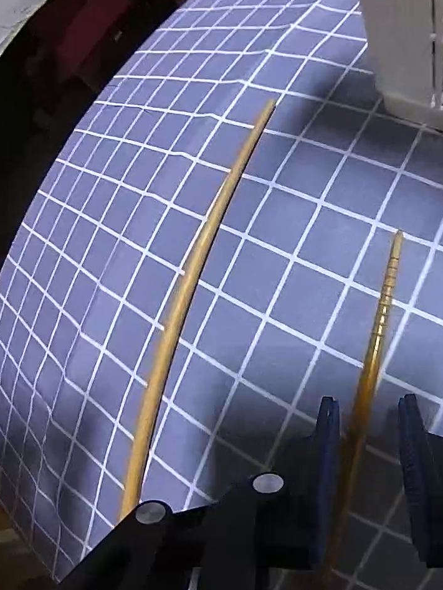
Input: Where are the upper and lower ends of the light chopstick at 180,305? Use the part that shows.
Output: 273,101 and 127,521
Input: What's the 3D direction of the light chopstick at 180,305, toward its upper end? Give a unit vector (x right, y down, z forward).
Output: [0.34, -0.94, 0.08]
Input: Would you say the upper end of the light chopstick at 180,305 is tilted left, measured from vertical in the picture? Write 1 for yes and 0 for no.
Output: 0
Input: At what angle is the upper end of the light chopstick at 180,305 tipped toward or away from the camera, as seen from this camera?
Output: away by 1 deg
